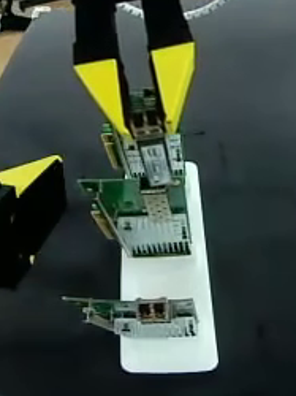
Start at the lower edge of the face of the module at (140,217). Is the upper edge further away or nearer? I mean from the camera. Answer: Nearer.
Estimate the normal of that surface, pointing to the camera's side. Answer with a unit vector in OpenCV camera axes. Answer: (-0.03, 0.83, -0.56)
